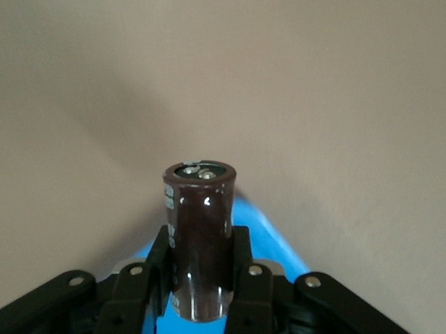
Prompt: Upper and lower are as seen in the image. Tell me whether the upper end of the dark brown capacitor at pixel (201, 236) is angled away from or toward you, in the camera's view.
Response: Toward.

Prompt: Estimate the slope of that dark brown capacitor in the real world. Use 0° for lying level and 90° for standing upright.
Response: 2°.

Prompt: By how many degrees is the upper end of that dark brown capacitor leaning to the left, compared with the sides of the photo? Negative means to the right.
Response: 1

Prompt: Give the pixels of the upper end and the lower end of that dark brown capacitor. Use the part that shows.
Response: (200, 160) and (203, 321)

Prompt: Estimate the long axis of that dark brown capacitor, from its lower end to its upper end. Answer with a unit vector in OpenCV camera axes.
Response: [0.00, -0.97, -0.26]

